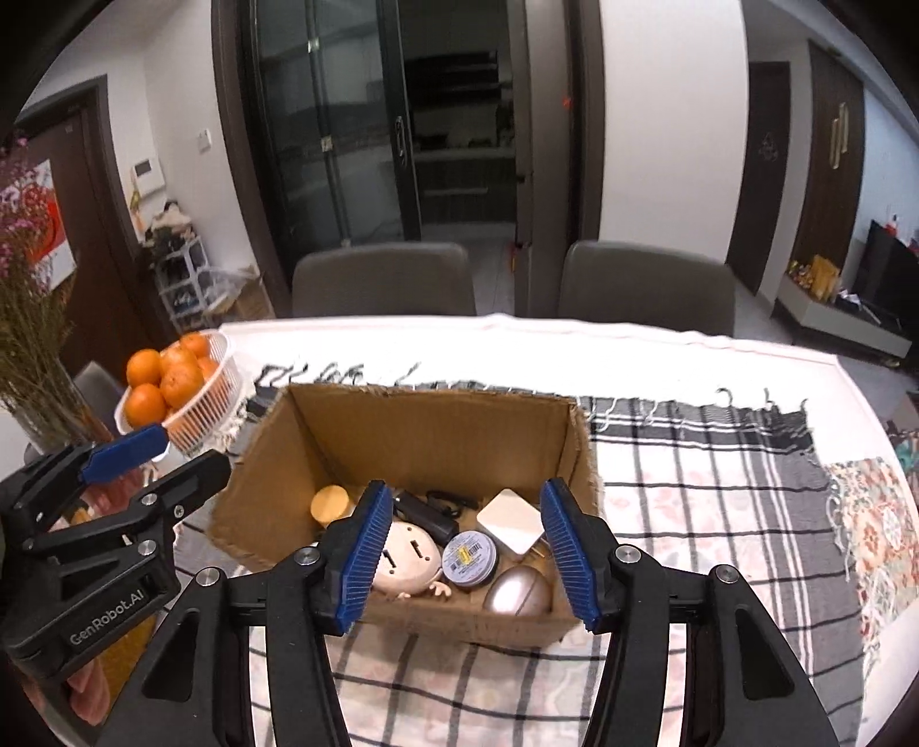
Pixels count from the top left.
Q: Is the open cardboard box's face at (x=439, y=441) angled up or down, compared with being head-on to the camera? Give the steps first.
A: Normal (right, down, forward): x=-0.15, y=0.64, z=-0.76
Result: Down.
